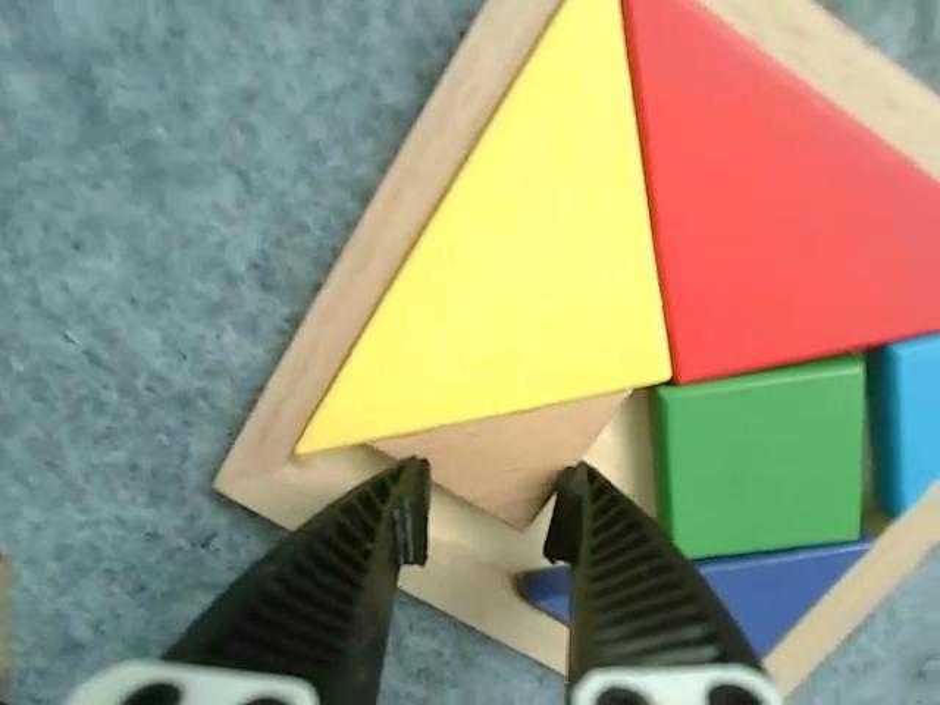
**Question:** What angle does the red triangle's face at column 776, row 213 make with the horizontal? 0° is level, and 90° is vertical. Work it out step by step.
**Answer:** Normal (right, down, forward): (-0.02, 0.33, -0.94)
Up: (-0.03, 0.31, -0.95)
Result: 1 deg.

